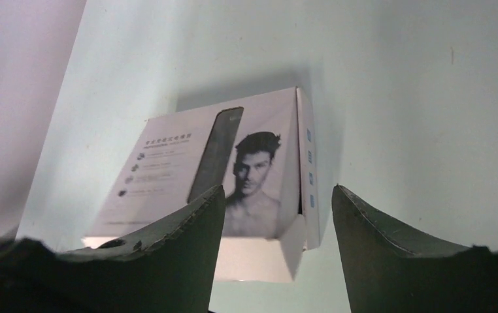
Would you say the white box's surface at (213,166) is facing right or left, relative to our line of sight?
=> left
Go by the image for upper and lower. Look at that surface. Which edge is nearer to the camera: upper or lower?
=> the lower edge
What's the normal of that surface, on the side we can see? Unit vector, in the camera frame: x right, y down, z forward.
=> [-0.43, -0.49, -0.76]
